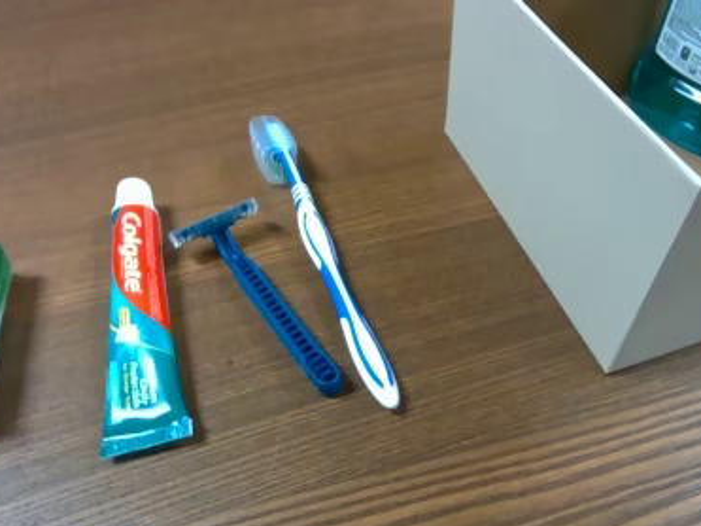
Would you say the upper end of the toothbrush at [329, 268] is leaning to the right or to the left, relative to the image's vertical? left
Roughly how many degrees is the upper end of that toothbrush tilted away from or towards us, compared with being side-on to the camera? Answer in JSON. {"direction": "away", "degrees": 42}
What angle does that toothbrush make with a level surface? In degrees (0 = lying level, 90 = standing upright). 3°
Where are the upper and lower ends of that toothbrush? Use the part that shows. [260, 115] and [394, 410]
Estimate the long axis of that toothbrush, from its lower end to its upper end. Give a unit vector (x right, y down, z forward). x=-0.34, y=-0.70, z=0.63
